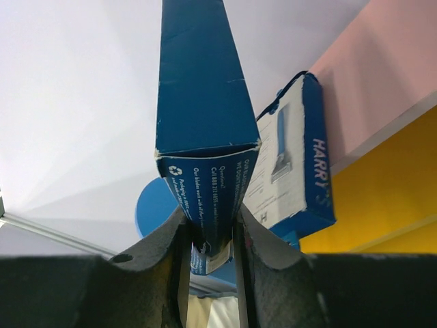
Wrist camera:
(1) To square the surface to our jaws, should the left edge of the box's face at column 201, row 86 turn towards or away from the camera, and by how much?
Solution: Turn it towards the camera by 1 degree
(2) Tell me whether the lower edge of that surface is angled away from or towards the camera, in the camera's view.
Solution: Towards the camera
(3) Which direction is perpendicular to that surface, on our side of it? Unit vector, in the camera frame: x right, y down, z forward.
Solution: [-0.01, -0.55, -0.84]
